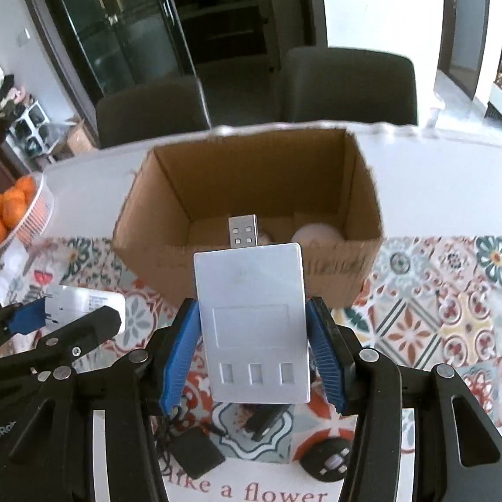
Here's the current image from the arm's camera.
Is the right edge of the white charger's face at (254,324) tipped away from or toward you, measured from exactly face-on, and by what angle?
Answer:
toward by 10°
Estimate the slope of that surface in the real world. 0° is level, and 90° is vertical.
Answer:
32°
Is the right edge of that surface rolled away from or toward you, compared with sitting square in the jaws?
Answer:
toward
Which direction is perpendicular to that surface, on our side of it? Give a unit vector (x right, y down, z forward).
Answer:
(-0.18, 0.01, -0.98)
